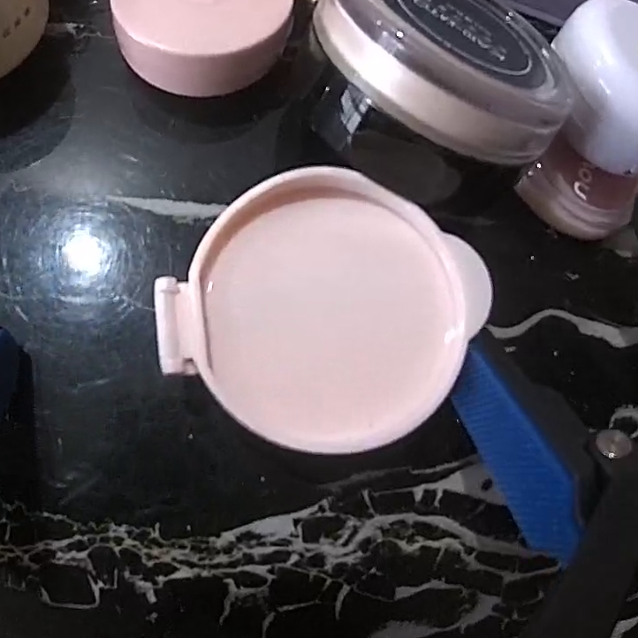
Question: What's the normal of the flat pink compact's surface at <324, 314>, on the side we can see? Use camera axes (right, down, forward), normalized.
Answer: (0.19, -0.23, -0.96)

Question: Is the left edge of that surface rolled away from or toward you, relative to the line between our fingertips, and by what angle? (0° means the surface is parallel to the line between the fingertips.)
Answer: Toward by 2°.

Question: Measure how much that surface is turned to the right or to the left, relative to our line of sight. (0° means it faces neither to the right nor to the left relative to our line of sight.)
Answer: Right by 12°.

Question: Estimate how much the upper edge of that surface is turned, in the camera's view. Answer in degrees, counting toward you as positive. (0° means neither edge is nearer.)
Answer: -14

